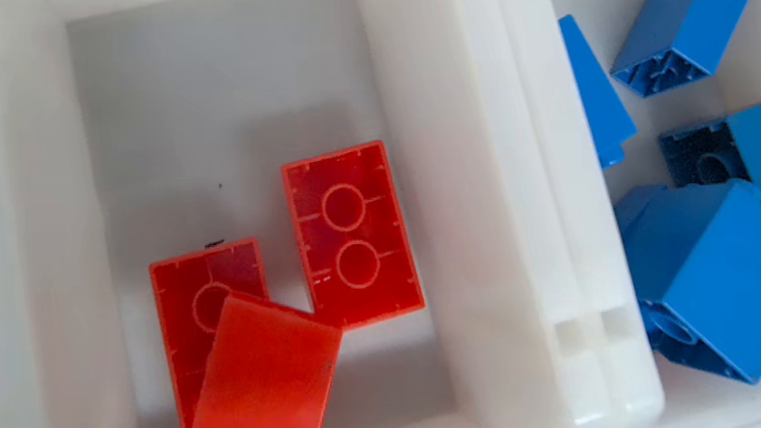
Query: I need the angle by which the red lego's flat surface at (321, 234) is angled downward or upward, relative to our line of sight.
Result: upward by 1 degree
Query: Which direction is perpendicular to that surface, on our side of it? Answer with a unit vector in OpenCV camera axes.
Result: x=0.16, y=-0.05, z=-0.99
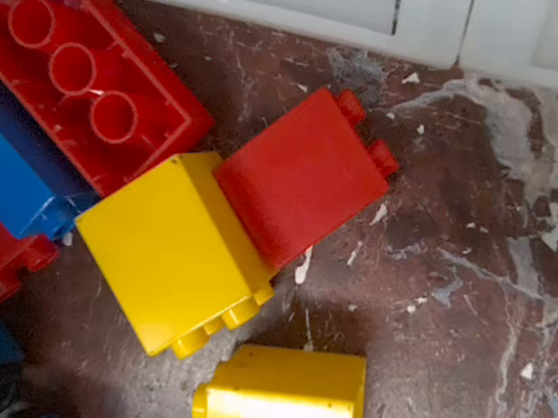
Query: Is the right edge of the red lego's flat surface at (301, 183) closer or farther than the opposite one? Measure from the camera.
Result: closer
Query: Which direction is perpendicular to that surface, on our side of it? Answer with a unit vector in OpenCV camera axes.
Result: x=-0.23, y=0.12, z=-0.97
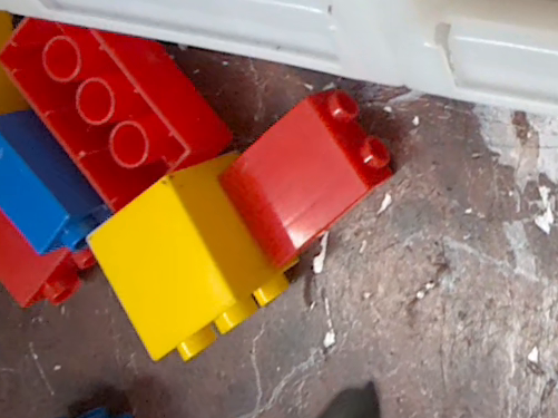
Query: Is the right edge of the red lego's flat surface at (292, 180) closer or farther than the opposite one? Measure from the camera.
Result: closer
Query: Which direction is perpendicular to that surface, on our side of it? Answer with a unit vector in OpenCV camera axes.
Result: x=-0.53, y=0.26, z=-0.80
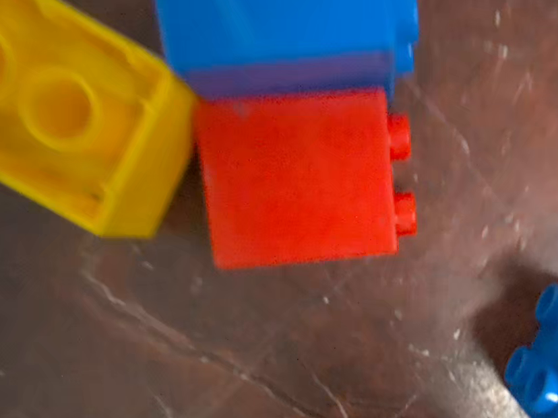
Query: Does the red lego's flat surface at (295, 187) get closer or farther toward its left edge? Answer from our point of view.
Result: farther
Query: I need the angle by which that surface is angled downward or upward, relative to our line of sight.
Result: upward by 4 degrees
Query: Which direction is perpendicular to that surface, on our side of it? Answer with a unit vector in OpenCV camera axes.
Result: x=-0.21, y=-0.02, z=-0.98
